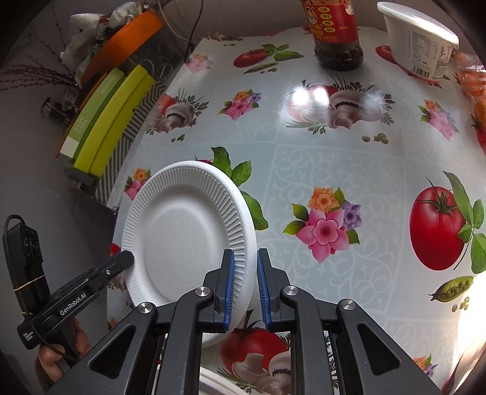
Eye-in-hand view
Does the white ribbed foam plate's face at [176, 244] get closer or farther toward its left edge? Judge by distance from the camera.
farther

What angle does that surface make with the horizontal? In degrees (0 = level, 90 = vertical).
4 deg

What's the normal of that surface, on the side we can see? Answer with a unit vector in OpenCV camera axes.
[-0.44, -0.26, -0.86]

